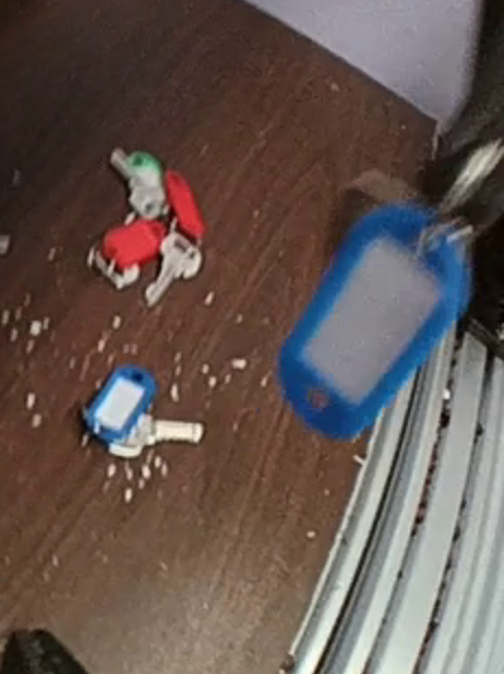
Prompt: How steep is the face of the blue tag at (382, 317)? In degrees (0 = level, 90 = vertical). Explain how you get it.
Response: Normal (right, down, forward): [-0.37, 0.44, -0.82]
Up: [0.49, -0.55, -0.68]
Result: 83°

